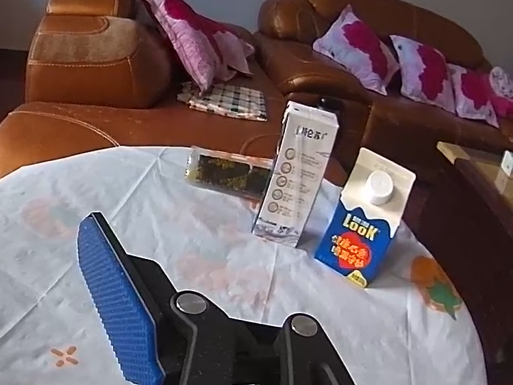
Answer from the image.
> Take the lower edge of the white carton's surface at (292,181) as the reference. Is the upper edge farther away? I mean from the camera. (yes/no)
No
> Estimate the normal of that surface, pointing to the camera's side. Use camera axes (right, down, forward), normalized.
(-0.11, 0.42, -0.90)
